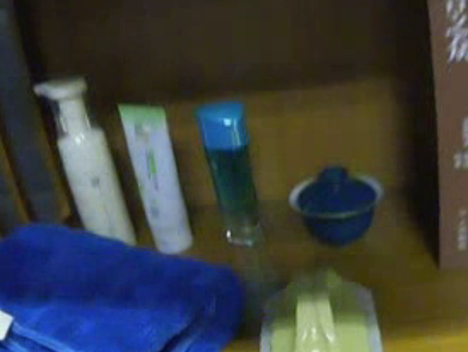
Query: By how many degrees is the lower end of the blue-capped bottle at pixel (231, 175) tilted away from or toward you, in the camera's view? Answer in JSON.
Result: {"direction": "away", "degrees": 30}
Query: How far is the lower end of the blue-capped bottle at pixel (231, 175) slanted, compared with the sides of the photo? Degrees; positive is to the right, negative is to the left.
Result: 12
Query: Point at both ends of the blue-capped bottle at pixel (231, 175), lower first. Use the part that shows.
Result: (247, 249) and (216, 101)
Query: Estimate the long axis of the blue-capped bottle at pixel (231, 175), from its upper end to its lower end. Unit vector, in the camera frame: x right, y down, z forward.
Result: (0.16, 0.86, 0.48)
